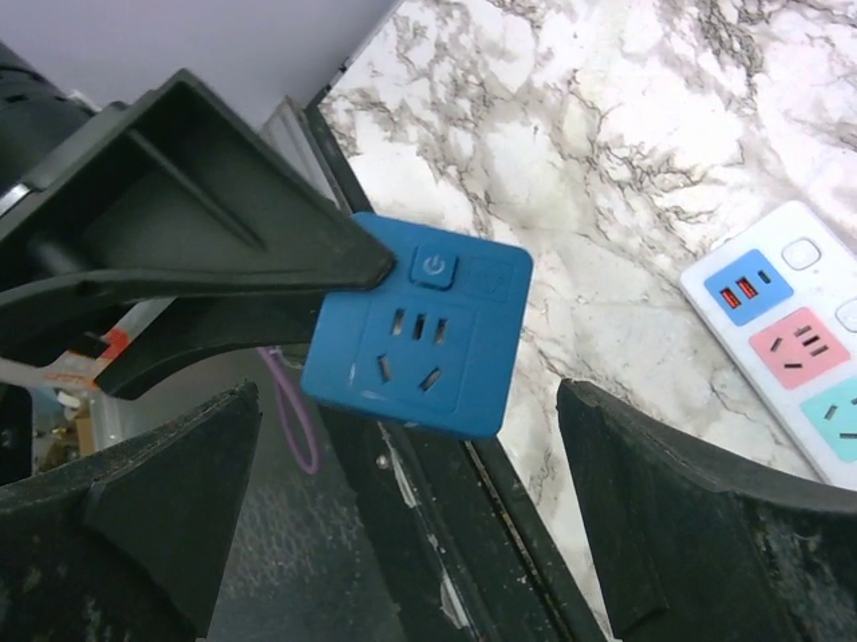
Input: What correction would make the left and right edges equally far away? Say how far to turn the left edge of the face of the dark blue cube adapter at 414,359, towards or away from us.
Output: turn it 2 degrees towards us
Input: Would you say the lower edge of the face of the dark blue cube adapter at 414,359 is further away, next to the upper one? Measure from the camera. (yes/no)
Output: no
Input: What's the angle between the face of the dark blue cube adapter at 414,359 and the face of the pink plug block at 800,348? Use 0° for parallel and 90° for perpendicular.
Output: 36 degrees
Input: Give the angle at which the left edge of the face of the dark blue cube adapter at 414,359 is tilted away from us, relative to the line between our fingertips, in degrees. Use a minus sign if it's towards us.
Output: -1
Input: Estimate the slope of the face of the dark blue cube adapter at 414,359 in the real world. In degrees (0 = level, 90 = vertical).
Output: 36 degrees
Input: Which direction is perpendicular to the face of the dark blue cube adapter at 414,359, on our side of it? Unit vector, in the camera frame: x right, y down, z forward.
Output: (-0.01, -0.23, -0.97)
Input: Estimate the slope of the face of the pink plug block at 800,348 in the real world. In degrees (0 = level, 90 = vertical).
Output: 0 degrees
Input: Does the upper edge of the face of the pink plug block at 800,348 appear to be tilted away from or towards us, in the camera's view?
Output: away
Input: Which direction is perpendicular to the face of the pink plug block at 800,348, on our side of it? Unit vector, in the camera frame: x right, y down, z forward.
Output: (-0.59, -0.19, -0.78)
